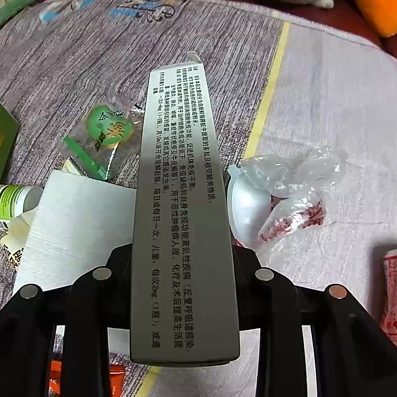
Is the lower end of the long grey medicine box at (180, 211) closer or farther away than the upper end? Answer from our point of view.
closer
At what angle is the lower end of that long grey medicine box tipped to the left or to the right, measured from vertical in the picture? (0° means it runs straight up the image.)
to the right by 2 deg
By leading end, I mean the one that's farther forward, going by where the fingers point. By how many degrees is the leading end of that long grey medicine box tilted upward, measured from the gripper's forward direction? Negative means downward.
38
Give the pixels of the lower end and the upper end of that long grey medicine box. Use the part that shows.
(185, 367) and (177, 52)
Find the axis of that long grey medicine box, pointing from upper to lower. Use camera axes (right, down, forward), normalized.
[0.06, 0.87, -0.50]
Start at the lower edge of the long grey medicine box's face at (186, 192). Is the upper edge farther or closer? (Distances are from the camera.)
farther
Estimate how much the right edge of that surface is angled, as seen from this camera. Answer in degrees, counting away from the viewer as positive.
-7
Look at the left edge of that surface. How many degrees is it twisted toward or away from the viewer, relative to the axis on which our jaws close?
away from the viewer by 7 deg
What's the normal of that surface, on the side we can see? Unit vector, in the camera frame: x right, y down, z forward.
[-0.06, -0.48, -0.87]
